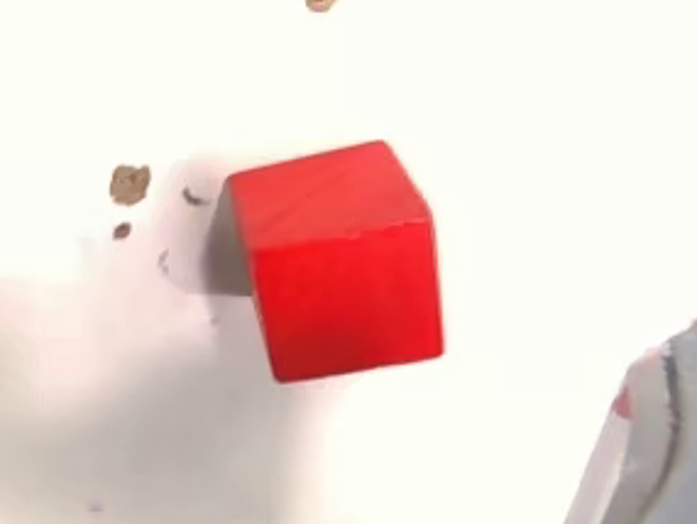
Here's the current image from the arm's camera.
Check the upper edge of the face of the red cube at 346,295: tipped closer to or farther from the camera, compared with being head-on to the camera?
closer to the camera
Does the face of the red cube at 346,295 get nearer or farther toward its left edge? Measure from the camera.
nearer
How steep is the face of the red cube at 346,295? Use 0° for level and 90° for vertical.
3°
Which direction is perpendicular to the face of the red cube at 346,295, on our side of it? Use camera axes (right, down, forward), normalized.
x=0.22, y=0.47, z=-0.86
